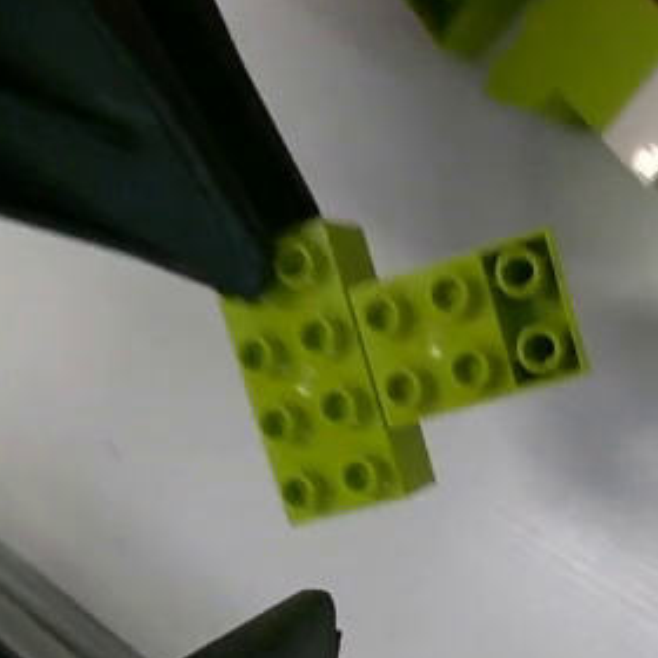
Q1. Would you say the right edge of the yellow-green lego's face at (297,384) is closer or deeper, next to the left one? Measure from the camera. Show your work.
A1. Normal (right, down, forward): (-0.47, 0.04, -0.88)
Result: closer

